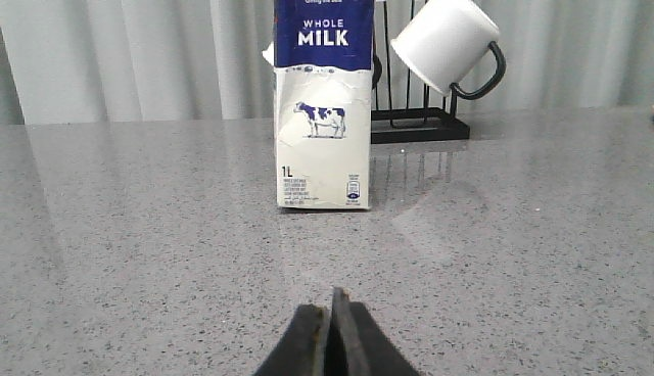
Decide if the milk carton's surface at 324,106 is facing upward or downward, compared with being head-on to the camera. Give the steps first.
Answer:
Normal (right, down, forward): [-0.04, 0.32, -0.95]
Result: Downward.
